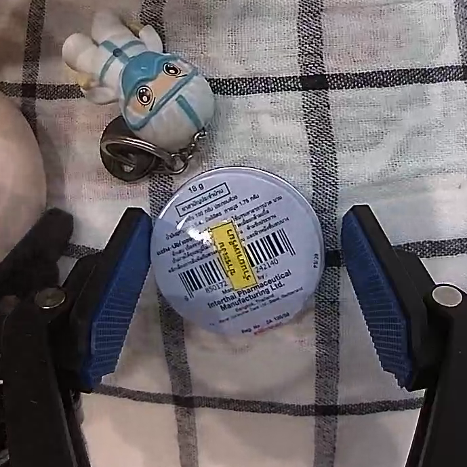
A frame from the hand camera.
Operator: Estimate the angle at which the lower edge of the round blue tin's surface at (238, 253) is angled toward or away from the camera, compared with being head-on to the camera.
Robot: 14° away
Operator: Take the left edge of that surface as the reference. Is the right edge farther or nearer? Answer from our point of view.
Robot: nearer
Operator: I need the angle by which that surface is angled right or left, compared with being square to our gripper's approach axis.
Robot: 10° left
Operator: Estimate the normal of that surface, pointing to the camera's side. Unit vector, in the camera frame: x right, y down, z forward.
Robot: (-0.19, 0.19, -0.96)
